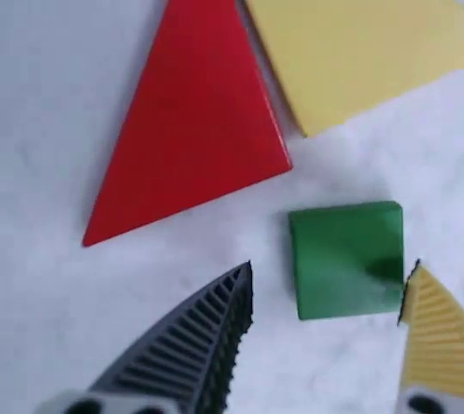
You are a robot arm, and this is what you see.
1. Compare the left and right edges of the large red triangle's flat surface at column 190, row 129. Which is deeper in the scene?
left
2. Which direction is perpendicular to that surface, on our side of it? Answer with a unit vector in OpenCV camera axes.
x=-0.08, y=0.23, z=-0.97
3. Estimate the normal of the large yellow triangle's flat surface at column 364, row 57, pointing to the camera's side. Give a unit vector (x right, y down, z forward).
x=-0.04, y=0.22, z=-0.98
